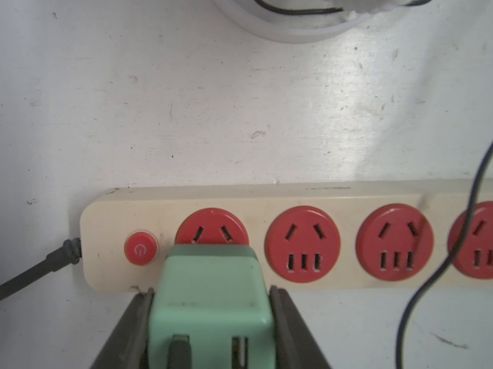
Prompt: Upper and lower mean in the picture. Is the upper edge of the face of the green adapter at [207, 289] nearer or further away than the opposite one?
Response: further away

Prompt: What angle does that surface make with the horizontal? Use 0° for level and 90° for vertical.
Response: 89°

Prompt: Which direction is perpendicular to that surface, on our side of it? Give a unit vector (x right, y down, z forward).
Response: x=0.04, y=-0.96, z=-0.27

